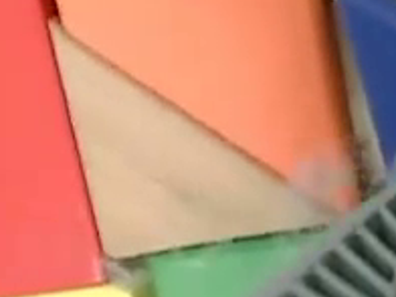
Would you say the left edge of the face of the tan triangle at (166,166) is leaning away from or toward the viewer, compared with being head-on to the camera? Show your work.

Normal (right, down, forward): (-0.37, 0.33, -0.87)
Result: away

